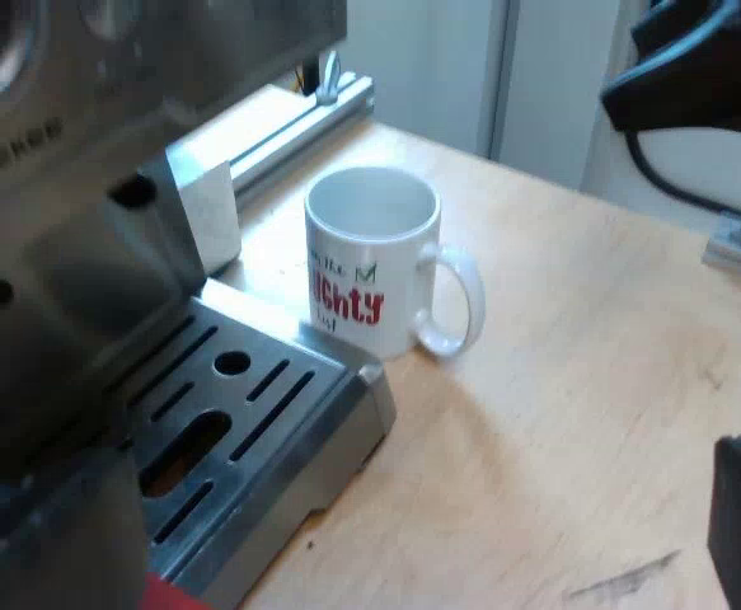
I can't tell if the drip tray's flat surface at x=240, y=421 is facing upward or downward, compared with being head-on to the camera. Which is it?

up

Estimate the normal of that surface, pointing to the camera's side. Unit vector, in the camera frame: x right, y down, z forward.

[0.01, -0.74, -0.67]

